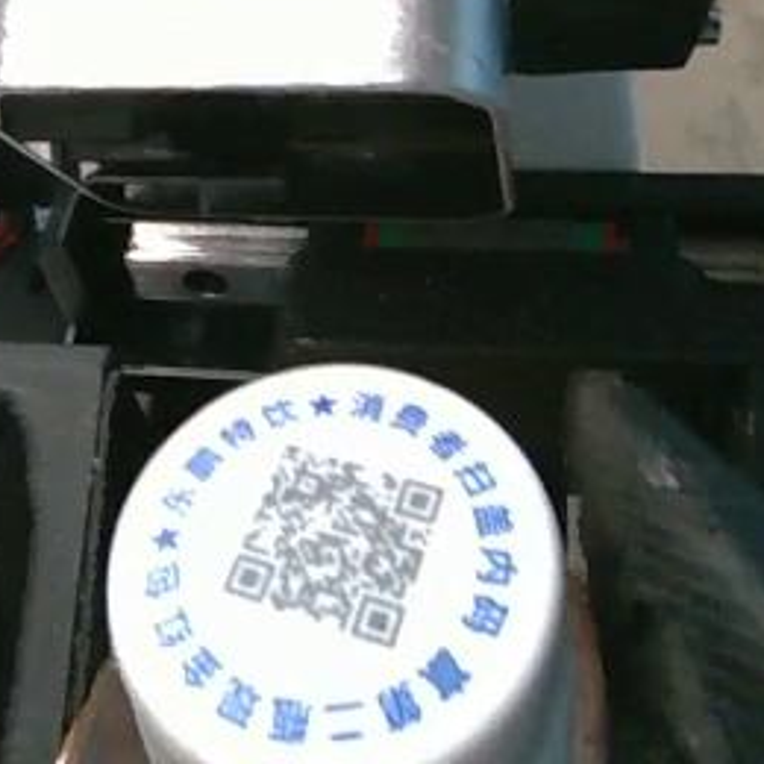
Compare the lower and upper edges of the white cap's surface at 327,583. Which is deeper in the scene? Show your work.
Normal (right, down, forward): x=-0.07, y=-0.45, z=-0.89
Result: Upper.

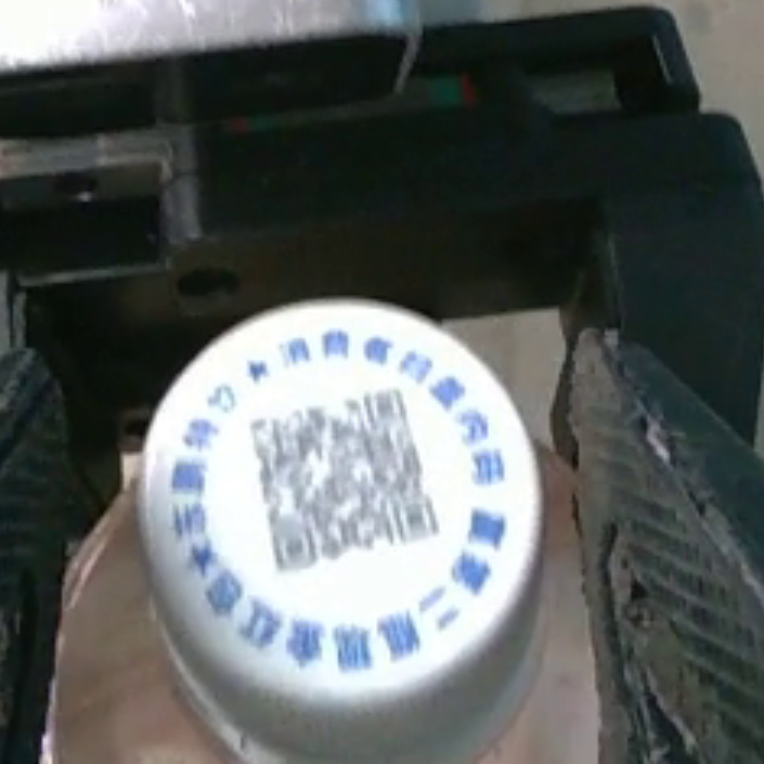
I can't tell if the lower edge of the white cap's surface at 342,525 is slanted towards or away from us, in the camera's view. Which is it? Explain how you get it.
Normal (right, down, forward): x=-0.02, y=-0.29, z=-0.96
Result: Towards.

